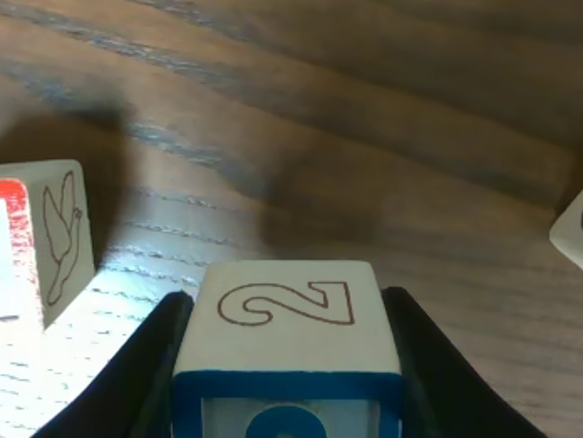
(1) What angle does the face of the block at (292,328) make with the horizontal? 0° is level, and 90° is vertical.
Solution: 79°
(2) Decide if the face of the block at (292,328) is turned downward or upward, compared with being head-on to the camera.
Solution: up
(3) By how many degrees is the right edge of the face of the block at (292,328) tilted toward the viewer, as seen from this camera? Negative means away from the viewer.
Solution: 0
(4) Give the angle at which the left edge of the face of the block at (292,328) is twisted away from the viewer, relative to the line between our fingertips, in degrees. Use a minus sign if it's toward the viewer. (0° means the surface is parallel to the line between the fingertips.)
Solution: 1
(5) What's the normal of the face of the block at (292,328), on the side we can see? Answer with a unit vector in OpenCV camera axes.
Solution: (0.00, -0.91, -0.40)
